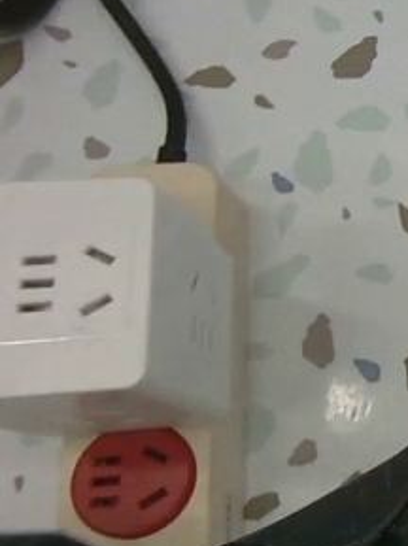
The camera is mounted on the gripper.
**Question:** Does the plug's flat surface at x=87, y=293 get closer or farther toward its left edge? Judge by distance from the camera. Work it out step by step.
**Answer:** Normal (right, down, forward): (-0.35, -0.32, -0.88)
Result: farther

